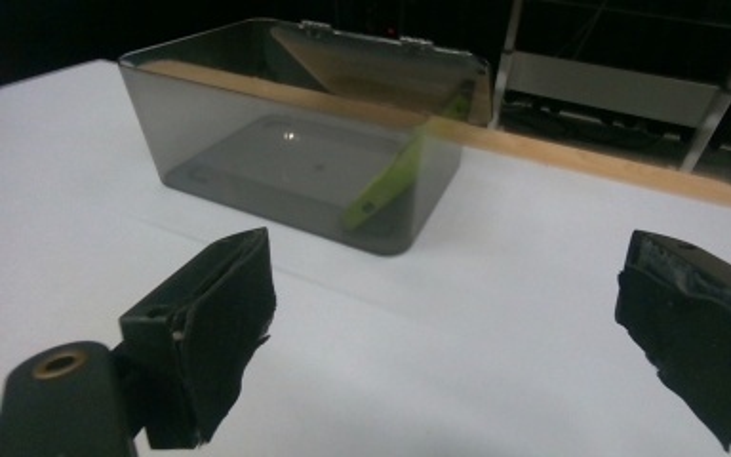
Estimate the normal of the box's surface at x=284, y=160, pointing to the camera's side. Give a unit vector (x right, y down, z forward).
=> x=-0.43, y=0.58, z=-0.69
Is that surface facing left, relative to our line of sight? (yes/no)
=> Yes.
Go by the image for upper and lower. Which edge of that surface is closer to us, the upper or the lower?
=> The upper edge.
